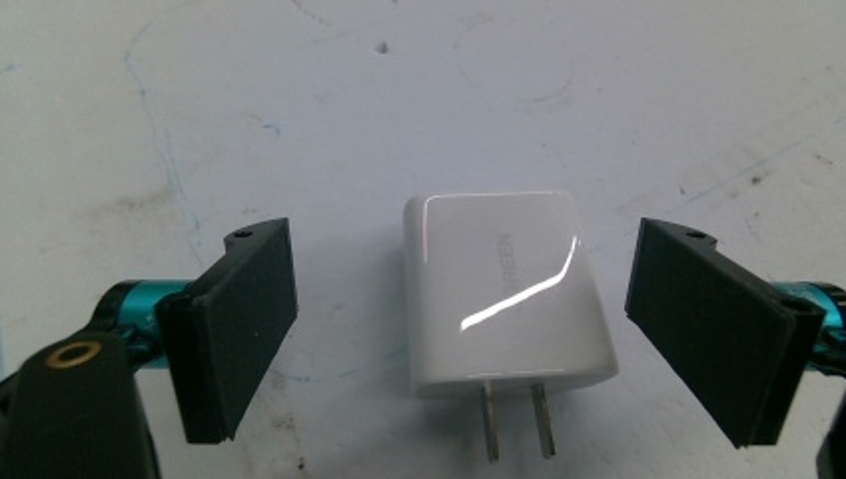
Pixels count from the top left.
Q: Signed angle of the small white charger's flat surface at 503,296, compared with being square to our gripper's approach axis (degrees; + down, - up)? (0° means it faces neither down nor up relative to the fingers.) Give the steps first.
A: Normal (right, down, forward): (0.04, -0.47, -0.88)
Fingers: (0.00, -0.30, 0.95)
Result: -45
